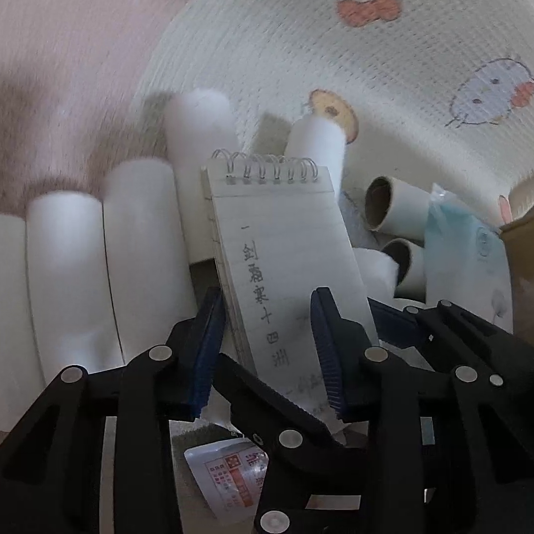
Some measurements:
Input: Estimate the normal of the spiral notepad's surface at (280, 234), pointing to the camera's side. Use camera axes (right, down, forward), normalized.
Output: (0.38, -0.04, -0.92)
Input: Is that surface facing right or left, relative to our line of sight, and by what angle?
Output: right by 25°
